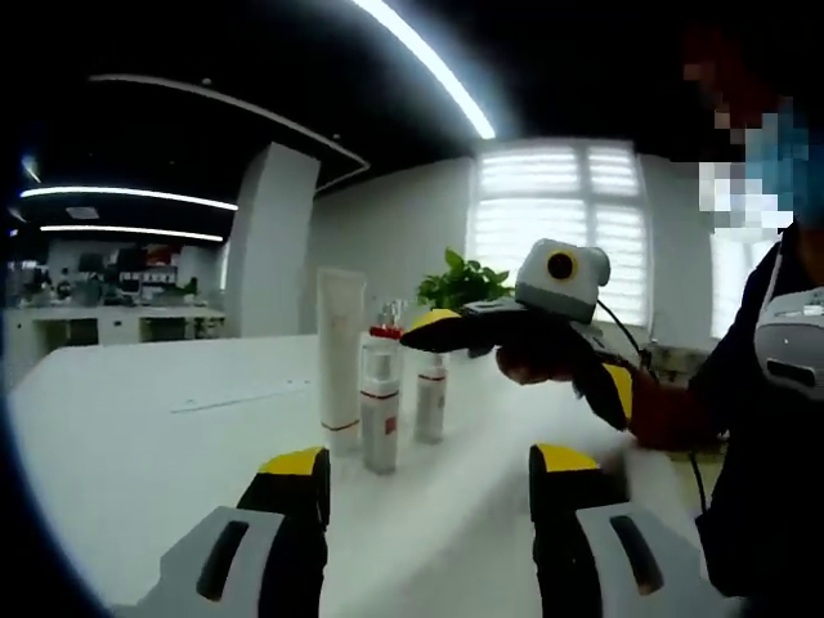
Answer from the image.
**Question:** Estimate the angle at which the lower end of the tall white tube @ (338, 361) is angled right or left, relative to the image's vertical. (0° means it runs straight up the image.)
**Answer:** 0 degrees

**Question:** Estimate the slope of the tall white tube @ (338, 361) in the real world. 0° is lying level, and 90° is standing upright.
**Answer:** 88 degrees

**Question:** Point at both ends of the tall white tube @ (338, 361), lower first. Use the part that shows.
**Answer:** (342, 453) and (341, 269)

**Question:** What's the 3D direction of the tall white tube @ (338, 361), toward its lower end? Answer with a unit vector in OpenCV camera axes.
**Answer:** x=-0.04, y=1.00, z=0.00

